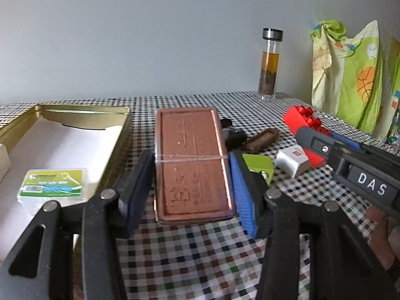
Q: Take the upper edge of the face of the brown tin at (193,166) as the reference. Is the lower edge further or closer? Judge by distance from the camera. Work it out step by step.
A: Normal (right, down, forward): (0.05, -0.49, -0.87)
Result: Closer
